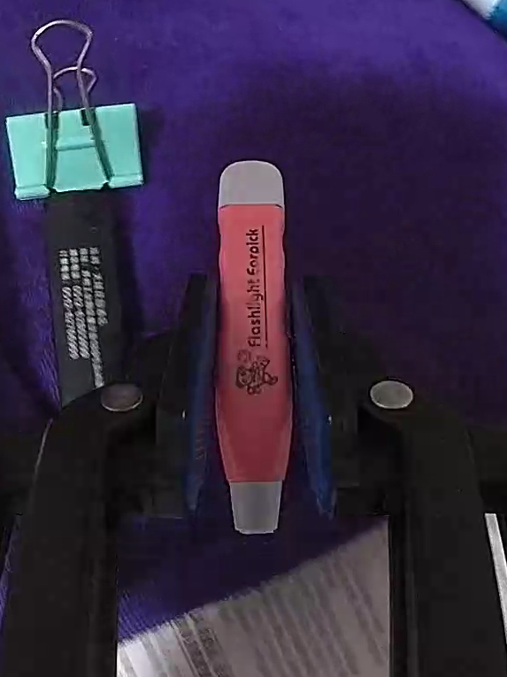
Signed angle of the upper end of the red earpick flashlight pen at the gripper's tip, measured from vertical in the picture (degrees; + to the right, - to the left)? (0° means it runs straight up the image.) -1
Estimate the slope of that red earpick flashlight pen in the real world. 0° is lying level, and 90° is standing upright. 3 degrees
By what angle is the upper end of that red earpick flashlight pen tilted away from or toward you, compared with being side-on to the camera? 11 degrees away
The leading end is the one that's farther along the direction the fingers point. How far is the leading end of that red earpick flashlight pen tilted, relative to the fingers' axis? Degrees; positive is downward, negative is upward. -44
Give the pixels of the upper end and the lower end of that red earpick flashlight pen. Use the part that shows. x=250, y=160 and x=260, y=535
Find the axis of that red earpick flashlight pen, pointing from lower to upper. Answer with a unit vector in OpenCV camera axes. (-0.02, -0.98, 0.19)
